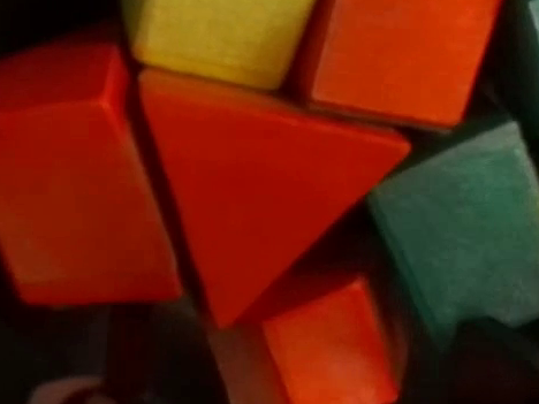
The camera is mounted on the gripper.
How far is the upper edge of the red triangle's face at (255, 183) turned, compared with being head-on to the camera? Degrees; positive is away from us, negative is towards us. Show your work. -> Normal (right, down, forward): [0.12, 0.42, -0.90]
Result: -24
